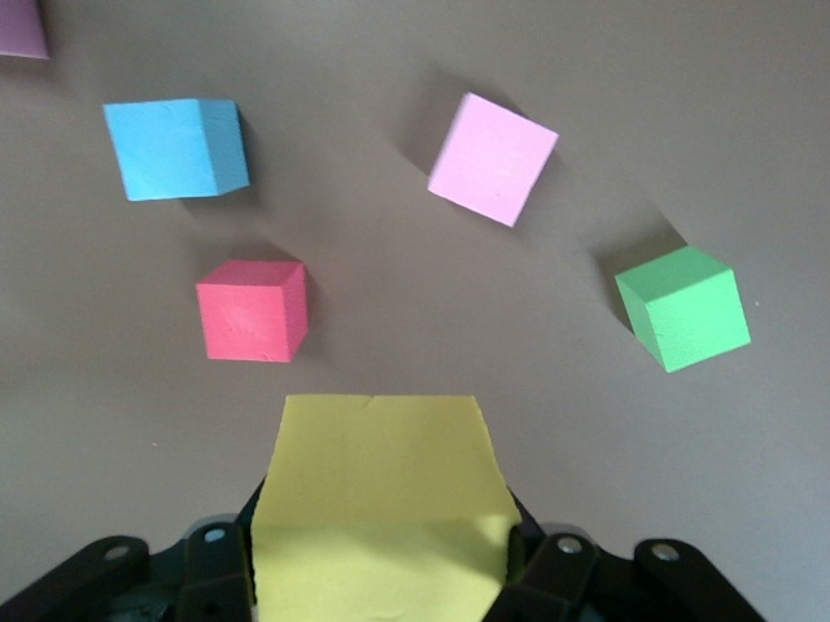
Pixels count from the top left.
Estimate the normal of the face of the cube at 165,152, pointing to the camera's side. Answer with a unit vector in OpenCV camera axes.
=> (-0.03, 0.36, -0.93)
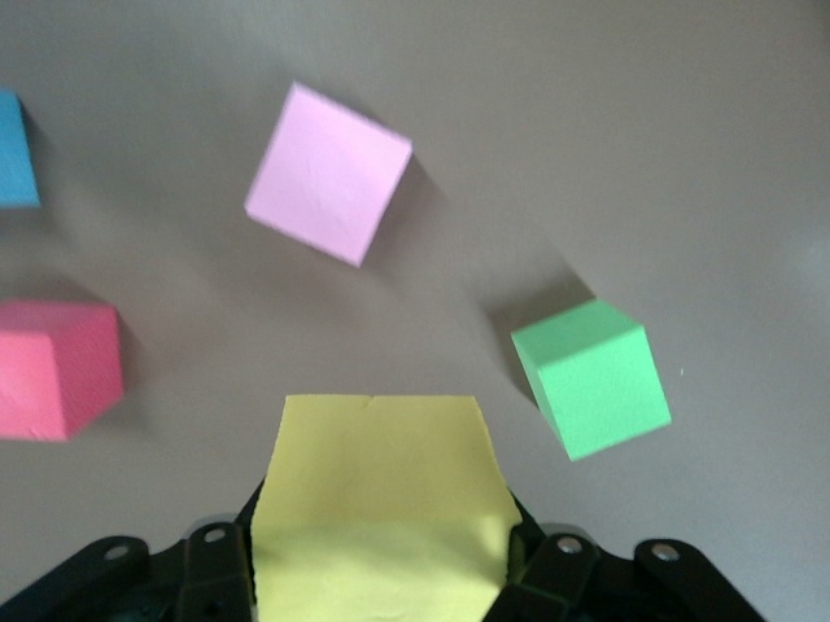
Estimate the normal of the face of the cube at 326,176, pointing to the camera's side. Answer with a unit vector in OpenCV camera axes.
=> (0.02, 0.26, -0.96)
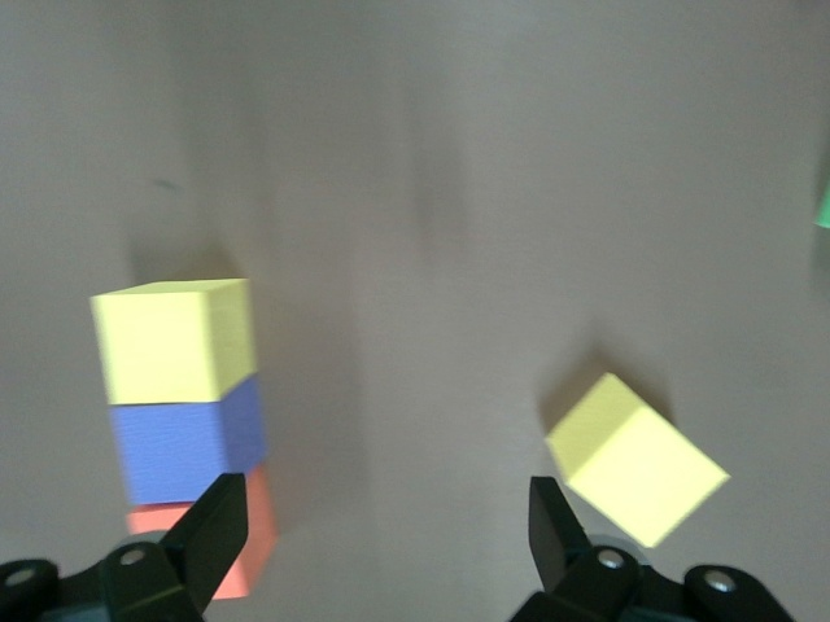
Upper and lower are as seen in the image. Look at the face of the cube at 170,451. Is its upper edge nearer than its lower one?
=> yes
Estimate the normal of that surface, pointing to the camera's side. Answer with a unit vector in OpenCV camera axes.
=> (-0.03, 0.15, -0.99)
